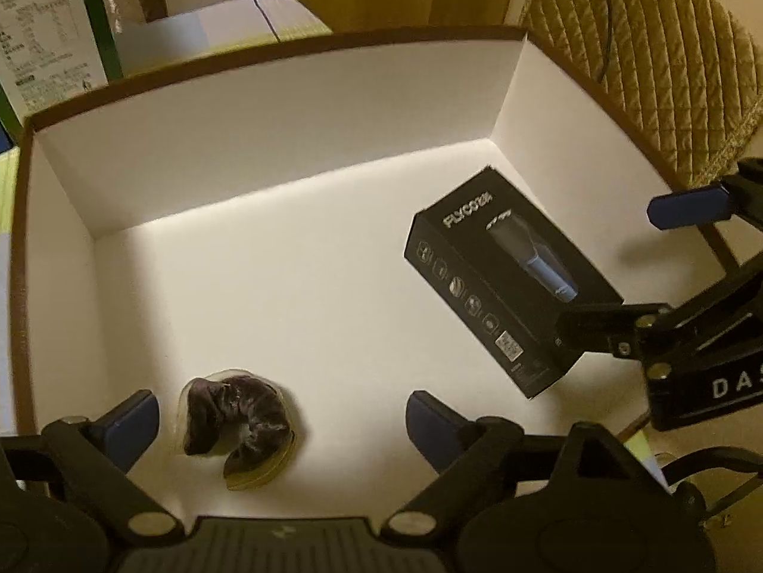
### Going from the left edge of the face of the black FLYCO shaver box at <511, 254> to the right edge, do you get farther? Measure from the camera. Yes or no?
yes

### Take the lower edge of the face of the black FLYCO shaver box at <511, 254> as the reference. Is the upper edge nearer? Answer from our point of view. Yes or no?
no

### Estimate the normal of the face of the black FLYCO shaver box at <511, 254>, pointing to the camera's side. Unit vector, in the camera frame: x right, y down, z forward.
(0.15, -0.48, -0.87)

